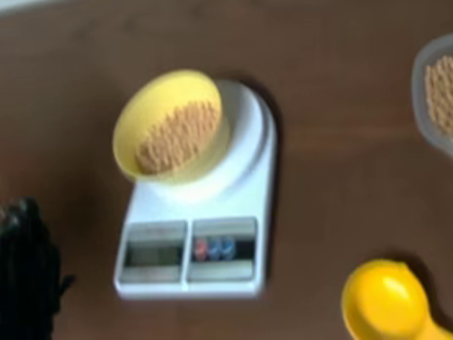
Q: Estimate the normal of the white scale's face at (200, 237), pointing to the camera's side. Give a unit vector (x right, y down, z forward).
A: [-0.43, -0.32, -0.84]
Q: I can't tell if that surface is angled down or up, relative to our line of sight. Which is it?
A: Up.
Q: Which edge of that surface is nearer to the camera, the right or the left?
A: Right.
